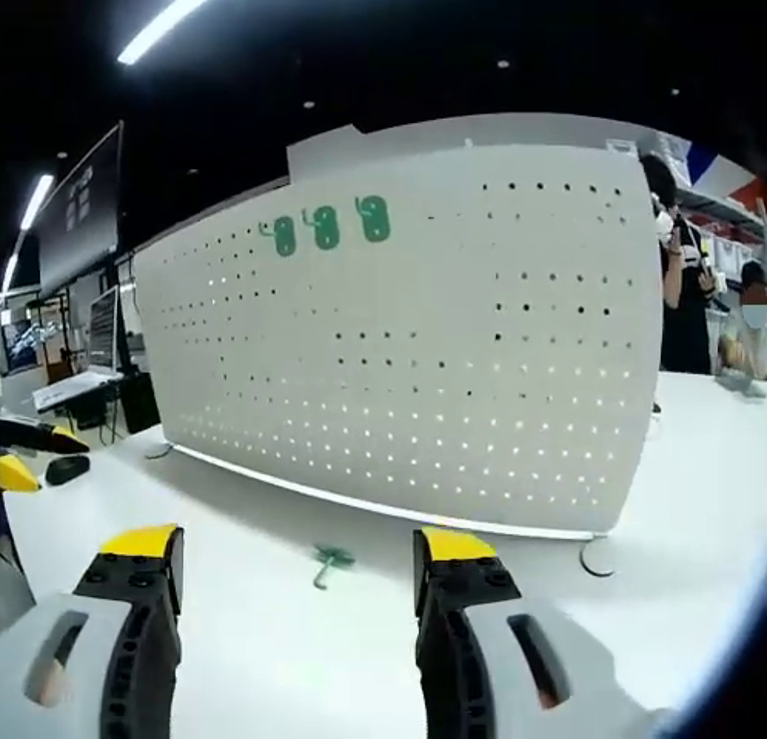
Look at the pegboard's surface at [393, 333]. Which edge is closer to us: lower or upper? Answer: Upper.
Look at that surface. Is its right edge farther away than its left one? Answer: No.
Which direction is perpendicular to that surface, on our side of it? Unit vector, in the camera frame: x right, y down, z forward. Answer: x=-0.34, y=0.24, z=-0.91
